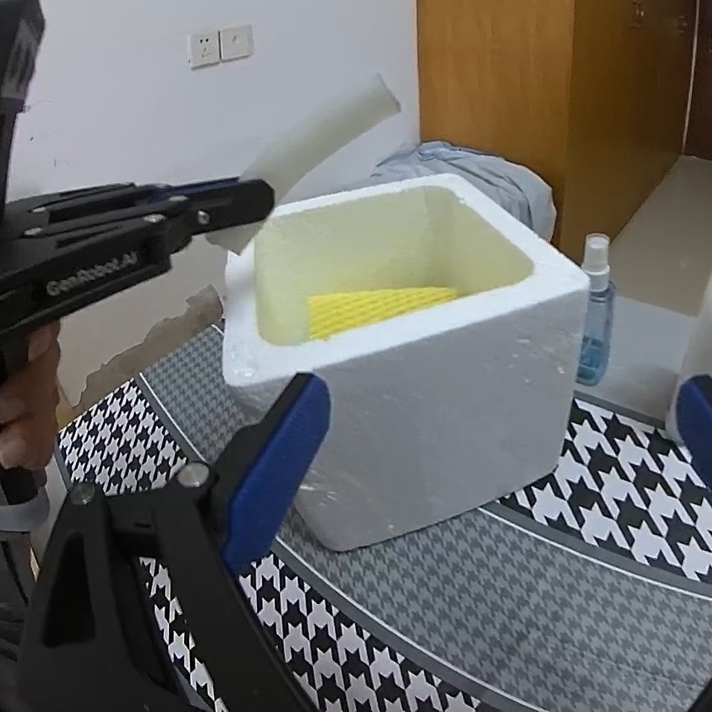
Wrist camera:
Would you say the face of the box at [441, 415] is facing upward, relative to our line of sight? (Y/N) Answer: N
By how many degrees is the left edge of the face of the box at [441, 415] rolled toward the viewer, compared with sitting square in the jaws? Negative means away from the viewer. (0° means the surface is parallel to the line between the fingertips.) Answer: 28
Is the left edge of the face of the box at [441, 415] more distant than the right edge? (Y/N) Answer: N
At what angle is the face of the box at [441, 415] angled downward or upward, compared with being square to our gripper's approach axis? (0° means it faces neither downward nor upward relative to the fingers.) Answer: 14° downward
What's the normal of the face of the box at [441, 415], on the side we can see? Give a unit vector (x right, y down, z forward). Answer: x=0.23, y=0.61, z=-0.76
